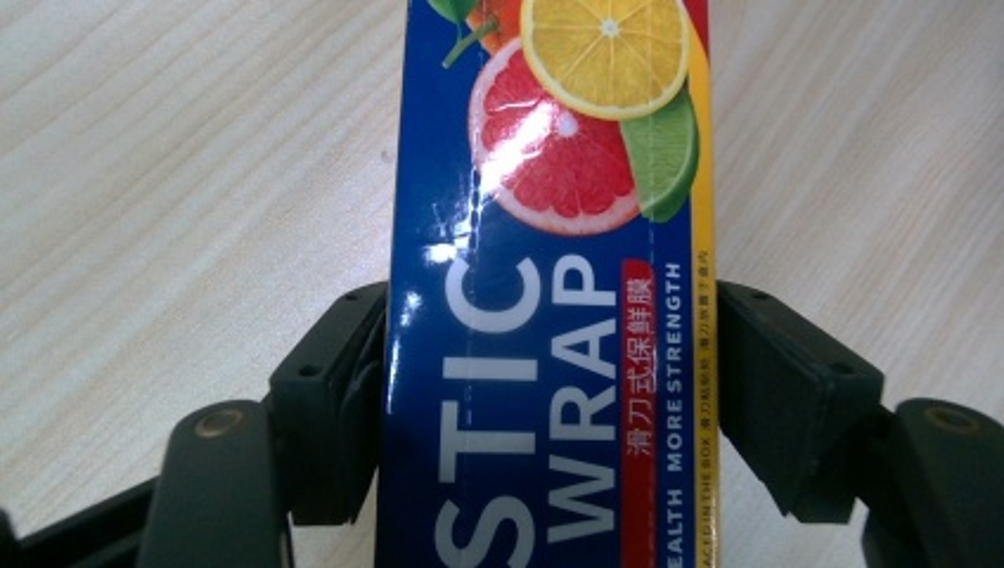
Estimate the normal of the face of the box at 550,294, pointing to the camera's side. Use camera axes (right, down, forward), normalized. (0.05, -0.17, -0.98)
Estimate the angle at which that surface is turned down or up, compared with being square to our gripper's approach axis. up by 27°
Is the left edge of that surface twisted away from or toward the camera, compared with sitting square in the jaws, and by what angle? toward by 3°
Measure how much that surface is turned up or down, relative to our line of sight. up by 9°
